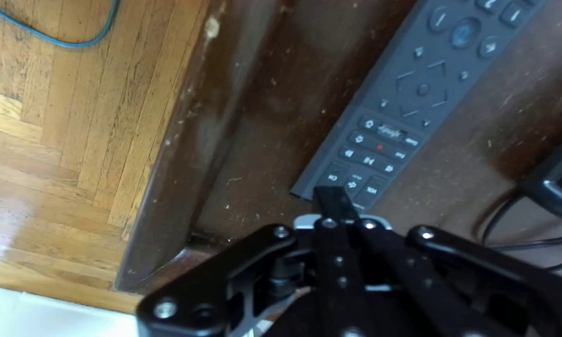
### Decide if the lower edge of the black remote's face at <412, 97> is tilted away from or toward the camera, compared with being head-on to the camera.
away

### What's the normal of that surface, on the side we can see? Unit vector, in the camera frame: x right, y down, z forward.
(0.07, 0.57, -0.82)

